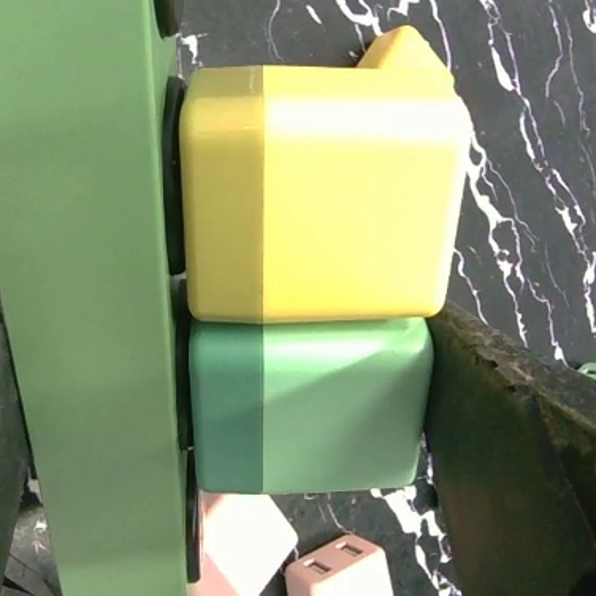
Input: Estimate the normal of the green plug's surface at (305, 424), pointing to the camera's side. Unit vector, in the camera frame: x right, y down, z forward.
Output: [0.11, 0.52, -0.84]
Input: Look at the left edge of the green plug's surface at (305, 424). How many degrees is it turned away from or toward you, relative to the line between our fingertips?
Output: 2 degrees toward me
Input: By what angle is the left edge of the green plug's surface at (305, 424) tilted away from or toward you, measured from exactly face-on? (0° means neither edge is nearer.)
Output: 9 degrees toward me
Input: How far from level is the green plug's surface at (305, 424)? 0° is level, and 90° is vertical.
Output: 40 degrees
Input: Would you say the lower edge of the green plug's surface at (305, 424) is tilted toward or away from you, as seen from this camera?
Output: away from me
